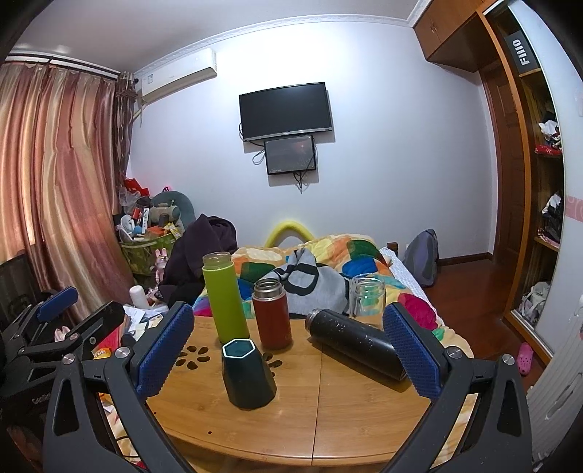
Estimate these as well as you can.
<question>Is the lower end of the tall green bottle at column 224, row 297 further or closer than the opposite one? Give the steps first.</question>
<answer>Ends: lower column 234, row 341; upper column 216, row 252
Axis, upper to lower (right, down, forward): [0.09, 0.98, 0.17]
Result: further</answer>
